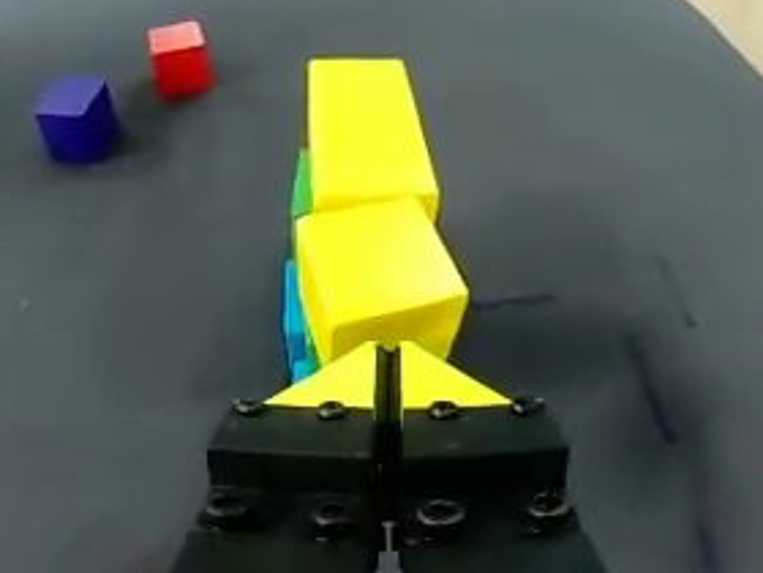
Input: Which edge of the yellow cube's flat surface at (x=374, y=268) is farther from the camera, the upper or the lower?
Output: The upper edge
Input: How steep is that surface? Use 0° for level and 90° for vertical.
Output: 10°
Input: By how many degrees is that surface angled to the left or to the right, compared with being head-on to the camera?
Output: To the right by 4°
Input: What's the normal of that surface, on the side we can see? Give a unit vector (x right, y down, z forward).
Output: [0.05, -0.72, -0.69]
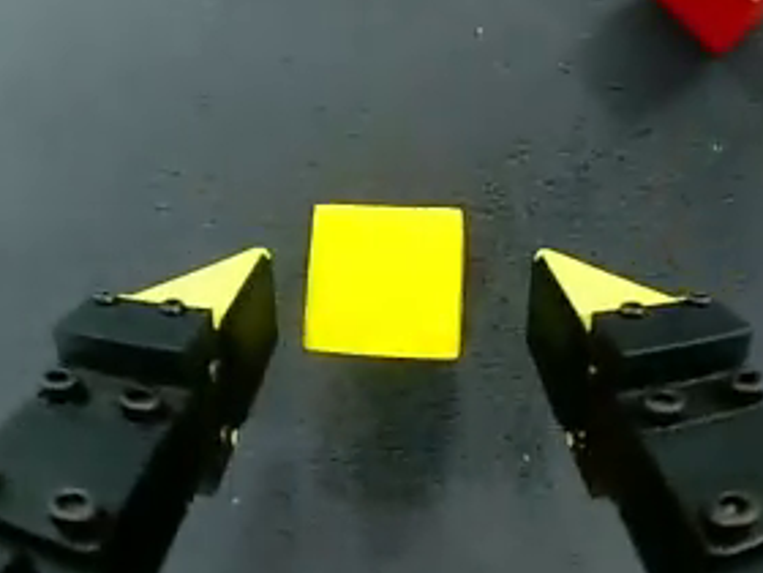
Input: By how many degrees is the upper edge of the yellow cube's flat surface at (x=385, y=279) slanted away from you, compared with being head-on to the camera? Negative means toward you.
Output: 6
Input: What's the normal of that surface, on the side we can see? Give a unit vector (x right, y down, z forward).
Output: [-0.15, -0.09, -0.98]
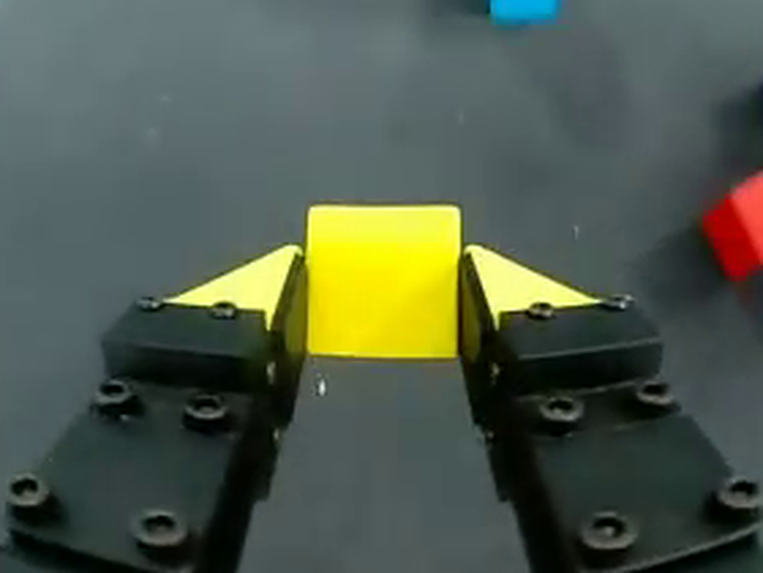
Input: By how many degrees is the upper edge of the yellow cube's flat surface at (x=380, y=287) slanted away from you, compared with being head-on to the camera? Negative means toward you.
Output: -1
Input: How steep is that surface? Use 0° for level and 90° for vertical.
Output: 12°
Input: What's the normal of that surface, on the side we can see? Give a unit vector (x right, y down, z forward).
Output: [-0.03, 0.01, -1.00]
